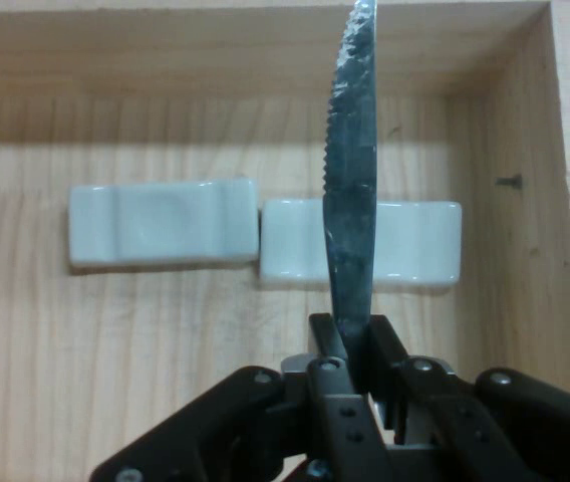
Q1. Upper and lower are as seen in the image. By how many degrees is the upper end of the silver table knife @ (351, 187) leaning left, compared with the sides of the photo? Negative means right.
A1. -1

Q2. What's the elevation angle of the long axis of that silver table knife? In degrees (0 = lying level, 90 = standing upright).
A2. 19°.

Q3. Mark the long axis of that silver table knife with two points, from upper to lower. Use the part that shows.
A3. (355, 0) and (348, 362)

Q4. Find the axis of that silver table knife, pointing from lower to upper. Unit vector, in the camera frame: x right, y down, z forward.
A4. (0.01, -0.99, -0.12)

